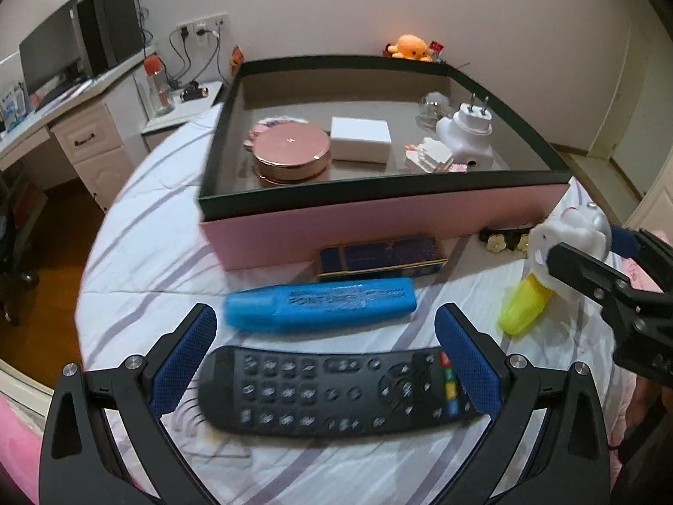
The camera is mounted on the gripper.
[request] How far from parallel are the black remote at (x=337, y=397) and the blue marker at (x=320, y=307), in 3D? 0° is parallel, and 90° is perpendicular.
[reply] 7 degrees
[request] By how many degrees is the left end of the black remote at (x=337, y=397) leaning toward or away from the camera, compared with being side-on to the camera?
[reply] 7 degrees toward
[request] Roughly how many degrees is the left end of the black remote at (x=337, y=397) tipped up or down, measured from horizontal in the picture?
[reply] 1 degree down
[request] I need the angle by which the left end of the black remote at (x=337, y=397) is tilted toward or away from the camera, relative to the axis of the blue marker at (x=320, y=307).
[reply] 0 degrees
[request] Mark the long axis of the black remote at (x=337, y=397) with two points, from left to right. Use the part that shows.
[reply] (x=198, y=383) and (x=476, y=380)
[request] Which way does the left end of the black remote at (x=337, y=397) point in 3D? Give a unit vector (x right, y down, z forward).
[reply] (-1.00, -0.04, -0.08)
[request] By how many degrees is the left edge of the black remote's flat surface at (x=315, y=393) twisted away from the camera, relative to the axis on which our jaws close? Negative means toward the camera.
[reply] -2
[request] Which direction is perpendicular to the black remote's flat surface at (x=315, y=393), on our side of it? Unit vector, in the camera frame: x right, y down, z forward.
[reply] (0.09, -0.59, -0.80)
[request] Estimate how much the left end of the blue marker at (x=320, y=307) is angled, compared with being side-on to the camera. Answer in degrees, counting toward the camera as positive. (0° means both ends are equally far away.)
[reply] 5
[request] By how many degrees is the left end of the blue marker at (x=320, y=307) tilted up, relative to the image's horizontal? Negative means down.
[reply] -5
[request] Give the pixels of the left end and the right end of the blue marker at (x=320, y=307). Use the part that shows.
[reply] (x=224, y=311) and (x=415, y=296)
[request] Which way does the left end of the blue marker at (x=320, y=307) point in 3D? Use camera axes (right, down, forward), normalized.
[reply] (-0.99, 0.07, -0.15)
